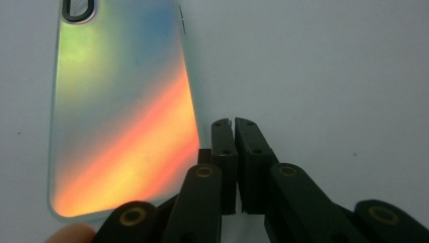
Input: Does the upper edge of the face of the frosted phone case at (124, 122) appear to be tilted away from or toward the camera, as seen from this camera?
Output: Away from the camera
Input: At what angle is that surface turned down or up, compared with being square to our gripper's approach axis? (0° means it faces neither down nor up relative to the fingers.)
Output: Up by 41 degrees
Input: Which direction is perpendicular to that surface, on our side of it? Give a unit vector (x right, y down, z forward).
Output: (-0.03, -0.39, -0.92)
